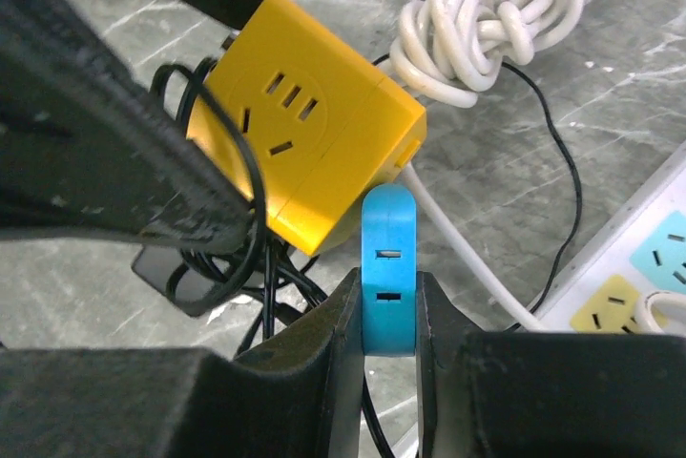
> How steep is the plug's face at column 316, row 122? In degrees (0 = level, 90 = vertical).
5 degrees
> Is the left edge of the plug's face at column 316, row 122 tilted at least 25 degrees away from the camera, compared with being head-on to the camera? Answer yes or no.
no
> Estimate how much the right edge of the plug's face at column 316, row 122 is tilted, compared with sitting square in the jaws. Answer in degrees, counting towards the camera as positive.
1
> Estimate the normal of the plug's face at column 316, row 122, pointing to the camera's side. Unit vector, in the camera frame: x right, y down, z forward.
(-0.19, 0.03, -0.98)
